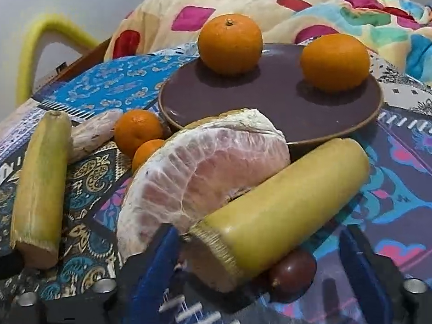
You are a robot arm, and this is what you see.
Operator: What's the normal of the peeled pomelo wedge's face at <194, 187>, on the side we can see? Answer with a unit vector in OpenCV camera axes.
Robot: [0.13, -0.14, -0.98]
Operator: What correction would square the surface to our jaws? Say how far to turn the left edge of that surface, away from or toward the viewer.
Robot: Turn it 16° away from the viewer.
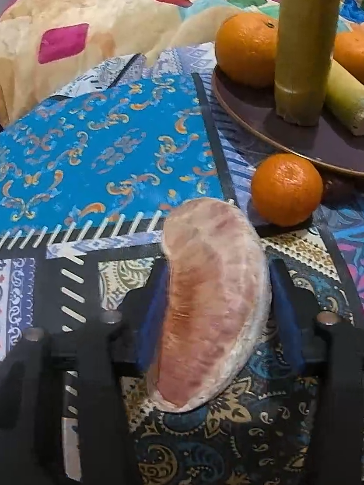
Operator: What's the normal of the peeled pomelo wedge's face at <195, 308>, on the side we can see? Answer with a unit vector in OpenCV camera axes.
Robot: [-0.46, -0.44, -0.77]
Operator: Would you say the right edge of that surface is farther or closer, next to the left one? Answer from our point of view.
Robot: Closer.
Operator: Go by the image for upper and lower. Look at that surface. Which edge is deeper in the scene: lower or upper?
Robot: Upper.
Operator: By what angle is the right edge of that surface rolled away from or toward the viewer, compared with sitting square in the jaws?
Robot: 22° toward.
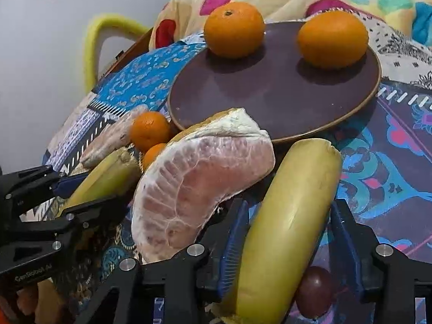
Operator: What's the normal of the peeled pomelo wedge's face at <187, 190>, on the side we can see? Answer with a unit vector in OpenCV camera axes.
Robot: [-0.08, 0.06, -1.00]
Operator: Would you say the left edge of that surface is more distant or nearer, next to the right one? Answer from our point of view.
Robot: More distant.
